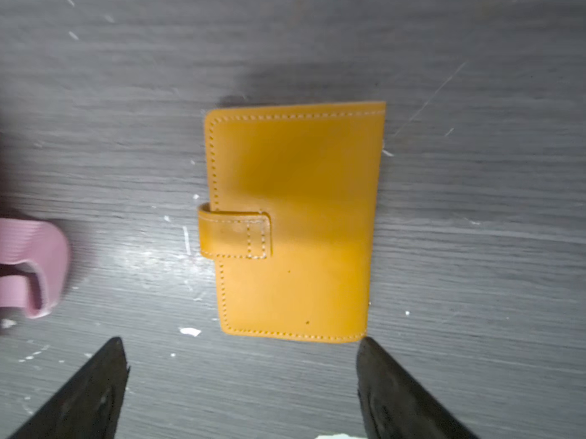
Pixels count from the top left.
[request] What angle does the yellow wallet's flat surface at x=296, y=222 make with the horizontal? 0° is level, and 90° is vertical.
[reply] 1 deg.
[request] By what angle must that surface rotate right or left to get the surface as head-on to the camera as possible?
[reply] Turn it 1 deg left.
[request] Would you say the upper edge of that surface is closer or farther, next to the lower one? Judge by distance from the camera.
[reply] Closer.
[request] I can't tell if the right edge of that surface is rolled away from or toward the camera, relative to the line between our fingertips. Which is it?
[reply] Toward the camera.
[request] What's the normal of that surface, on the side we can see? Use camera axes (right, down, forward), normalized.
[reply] (0.01, 0.36, -0.93)
